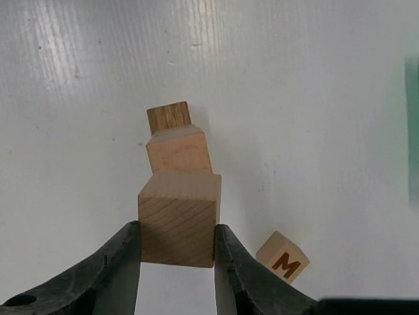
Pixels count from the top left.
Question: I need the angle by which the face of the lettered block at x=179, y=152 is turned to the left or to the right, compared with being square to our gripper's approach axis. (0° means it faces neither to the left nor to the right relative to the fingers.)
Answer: to the right by 7 degrees

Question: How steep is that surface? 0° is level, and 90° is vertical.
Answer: 4 degrees

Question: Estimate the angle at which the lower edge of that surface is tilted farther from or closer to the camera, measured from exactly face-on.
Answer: farther from the camera by 6 degrees

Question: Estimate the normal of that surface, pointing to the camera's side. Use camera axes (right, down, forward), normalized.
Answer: [0.12, 0.11, -0.99]

